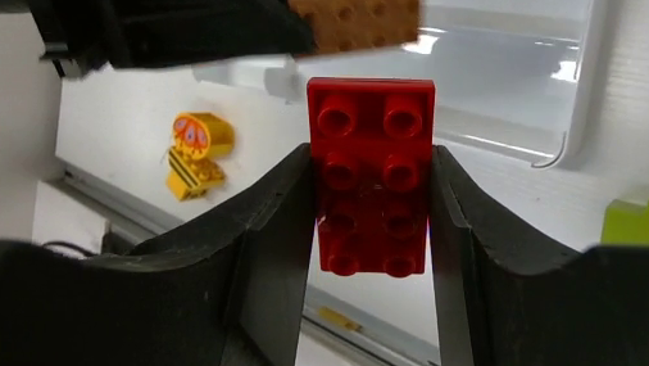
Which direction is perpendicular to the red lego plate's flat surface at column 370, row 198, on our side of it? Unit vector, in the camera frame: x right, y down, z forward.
[-0.11, 0.49, -0.87]
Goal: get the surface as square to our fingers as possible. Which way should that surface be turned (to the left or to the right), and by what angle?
turn it to the left by 1 degree
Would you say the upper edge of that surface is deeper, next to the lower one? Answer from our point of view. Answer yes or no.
no
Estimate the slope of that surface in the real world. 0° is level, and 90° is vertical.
38 degrees
